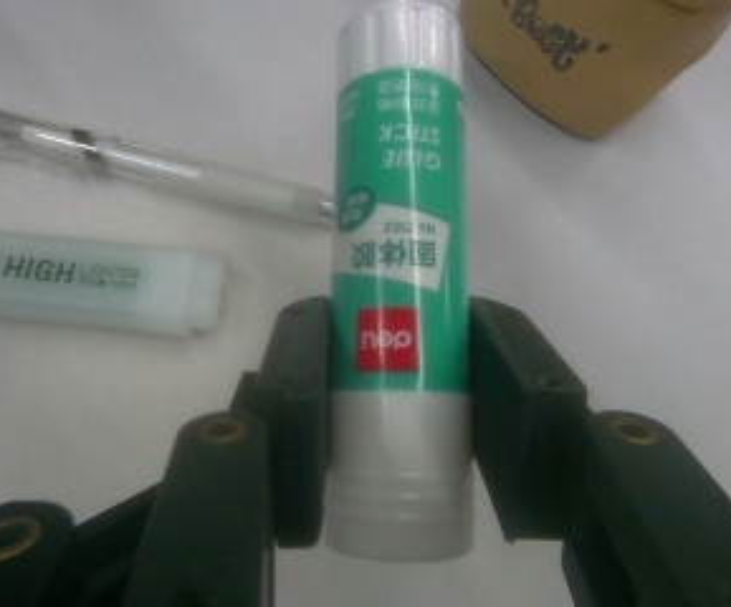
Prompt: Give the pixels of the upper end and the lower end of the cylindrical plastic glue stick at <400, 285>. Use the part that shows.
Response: <399, 1> and <400, 560>

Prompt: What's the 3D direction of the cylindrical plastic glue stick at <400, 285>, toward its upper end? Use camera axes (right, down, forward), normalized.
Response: x=0.01, y=-0.98, z=0.17

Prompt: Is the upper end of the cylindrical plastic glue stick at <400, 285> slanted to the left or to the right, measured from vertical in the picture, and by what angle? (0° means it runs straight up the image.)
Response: 0 degrees

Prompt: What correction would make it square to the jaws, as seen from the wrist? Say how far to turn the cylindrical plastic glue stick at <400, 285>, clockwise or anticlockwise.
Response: turn it 1 degree anticlockwise

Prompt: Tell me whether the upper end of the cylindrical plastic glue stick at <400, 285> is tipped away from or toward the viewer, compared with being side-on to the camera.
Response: away

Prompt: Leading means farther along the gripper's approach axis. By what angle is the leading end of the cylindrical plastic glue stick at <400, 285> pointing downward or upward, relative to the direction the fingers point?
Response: 62 degrees up

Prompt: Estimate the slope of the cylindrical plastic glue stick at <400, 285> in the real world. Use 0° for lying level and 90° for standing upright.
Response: 11 degrees

